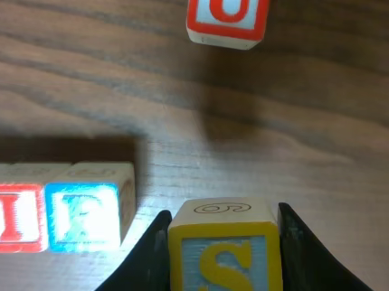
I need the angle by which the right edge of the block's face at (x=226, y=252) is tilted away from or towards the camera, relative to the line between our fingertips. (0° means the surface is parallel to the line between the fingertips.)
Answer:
Towards by 1 degree.
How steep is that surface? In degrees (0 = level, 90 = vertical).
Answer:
9 degrees.
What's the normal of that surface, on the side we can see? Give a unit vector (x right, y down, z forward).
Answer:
[-0.09, 0.06, -0.99]
